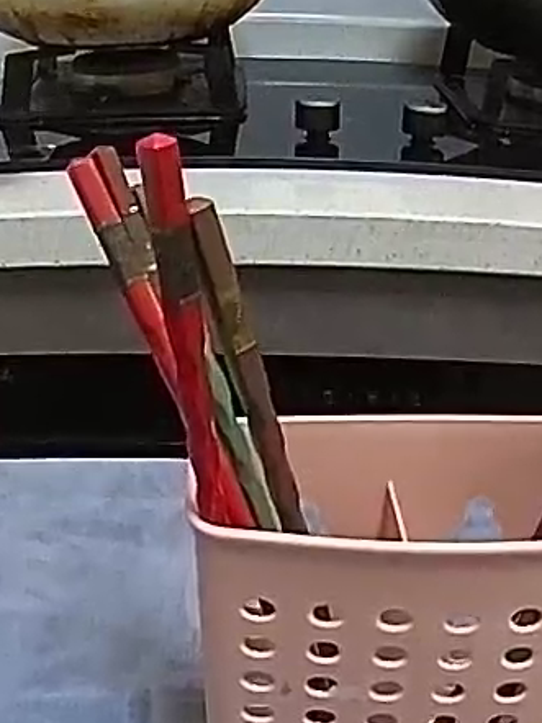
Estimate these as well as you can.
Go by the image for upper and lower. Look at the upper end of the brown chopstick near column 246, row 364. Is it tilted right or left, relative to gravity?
Left.
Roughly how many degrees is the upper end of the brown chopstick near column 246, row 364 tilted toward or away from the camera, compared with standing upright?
5 degrees toward.
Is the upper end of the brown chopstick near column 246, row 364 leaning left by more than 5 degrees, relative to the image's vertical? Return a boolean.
True
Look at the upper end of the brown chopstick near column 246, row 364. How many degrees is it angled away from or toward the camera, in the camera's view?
33 degrees toward.
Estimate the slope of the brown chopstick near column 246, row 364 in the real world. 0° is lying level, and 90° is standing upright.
76 degrees.
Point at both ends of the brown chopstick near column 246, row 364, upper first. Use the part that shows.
column 194, row 196 and column 294, row 534
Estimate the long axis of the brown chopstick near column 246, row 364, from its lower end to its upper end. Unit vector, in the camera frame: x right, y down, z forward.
(-0.22, -0.82, -0.53)
